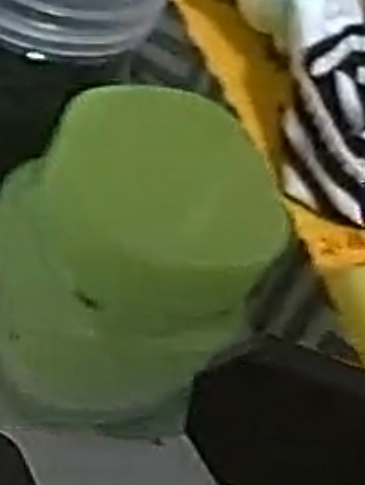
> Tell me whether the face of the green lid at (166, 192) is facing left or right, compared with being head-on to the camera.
Right
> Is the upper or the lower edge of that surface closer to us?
The lower edge
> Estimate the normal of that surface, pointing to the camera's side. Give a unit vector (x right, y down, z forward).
[0.43, -0.56, -0.71]
